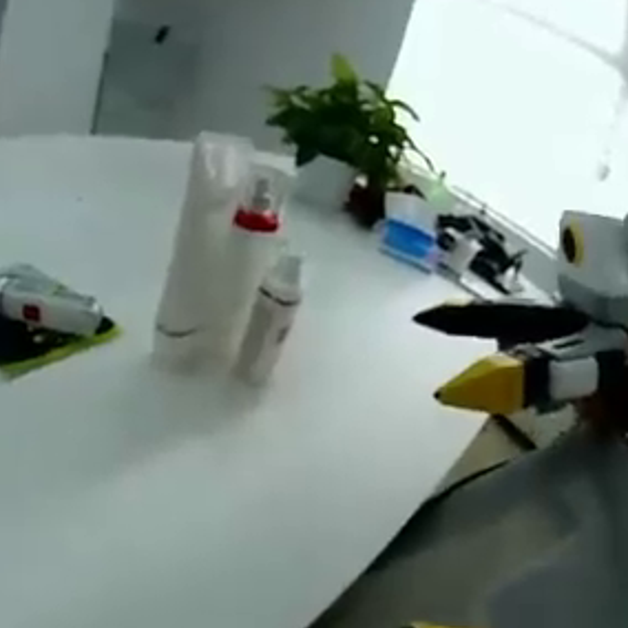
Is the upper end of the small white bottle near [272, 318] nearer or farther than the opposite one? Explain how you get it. Ends: upper [294, 253]; lower [248, 382]
Axis, lower to upper (right, down, forward): x=0.36, y=-0.87, z=-0.34
Result: Nearer.
